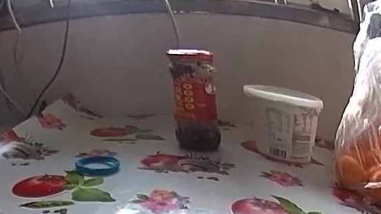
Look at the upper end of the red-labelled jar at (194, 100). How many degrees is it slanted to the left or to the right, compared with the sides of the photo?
6° left
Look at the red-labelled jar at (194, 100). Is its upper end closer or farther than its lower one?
closer
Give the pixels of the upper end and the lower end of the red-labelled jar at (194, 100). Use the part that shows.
(187, 49) and (199, 151)
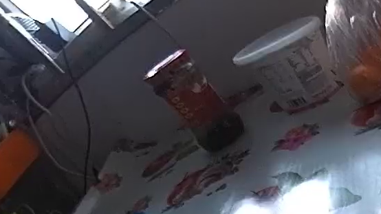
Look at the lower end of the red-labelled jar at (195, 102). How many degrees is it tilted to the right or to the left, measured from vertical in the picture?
39° right
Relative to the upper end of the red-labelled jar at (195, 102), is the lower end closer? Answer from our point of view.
nope
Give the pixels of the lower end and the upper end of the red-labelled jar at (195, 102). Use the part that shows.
(228, 145) and (161, 61)
